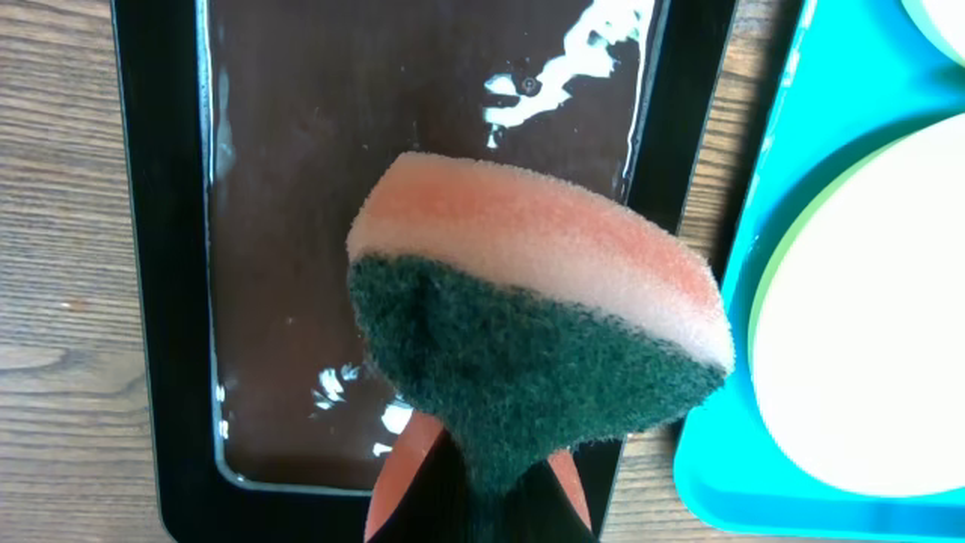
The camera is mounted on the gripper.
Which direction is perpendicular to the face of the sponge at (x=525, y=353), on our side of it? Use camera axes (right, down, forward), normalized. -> x=-0.18, y=0.48, z=-0.86
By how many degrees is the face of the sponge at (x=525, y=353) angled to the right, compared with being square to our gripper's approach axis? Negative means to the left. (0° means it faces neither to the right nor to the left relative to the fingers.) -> -10
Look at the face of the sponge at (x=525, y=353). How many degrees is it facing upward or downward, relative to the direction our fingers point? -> Down by 3 degrees
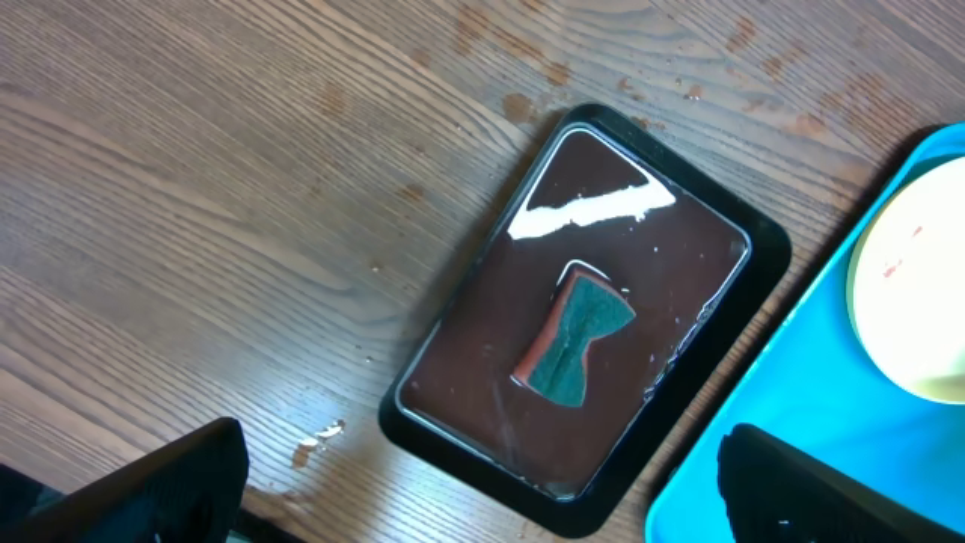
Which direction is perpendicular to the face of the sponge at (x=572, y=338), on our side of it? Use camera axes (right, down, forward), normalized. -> x=0.01, y=0.15, z=-0.99
